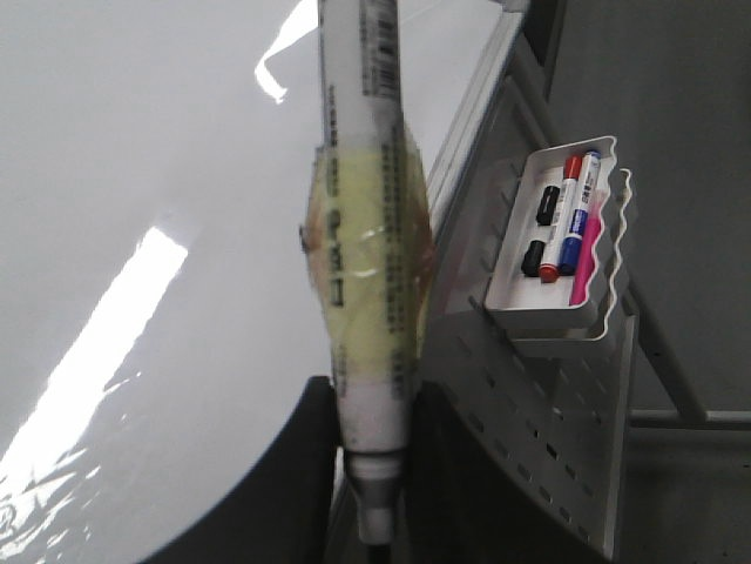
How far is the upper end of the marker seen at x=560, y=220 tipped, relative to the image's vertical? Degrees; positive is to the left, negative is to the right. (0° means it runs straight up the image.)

-14

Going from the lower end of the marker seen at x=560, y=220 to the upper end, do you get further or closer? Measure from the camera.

further

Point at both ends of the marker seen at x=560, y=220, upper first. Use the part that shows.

x=576, y=155 and x=545, y=282

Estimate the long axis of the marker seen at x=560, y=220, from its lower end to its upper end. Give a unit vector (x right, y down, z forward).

x=0.35, y=-0.76, z=0.54

